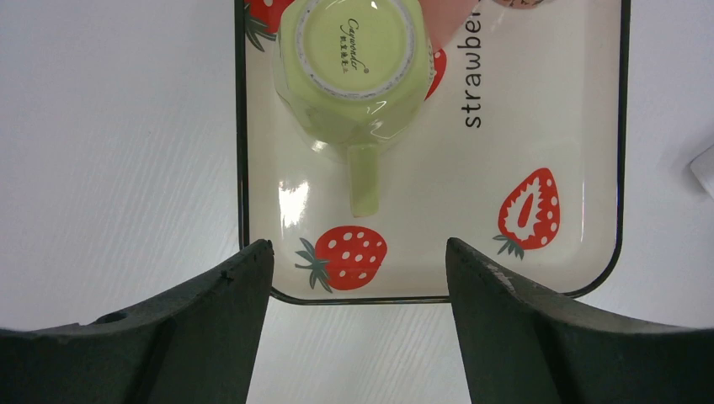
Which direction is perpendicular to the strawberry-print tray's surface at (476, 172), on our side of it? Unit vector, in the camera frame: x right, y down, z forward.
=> [0.02, 0.04, -1.00]
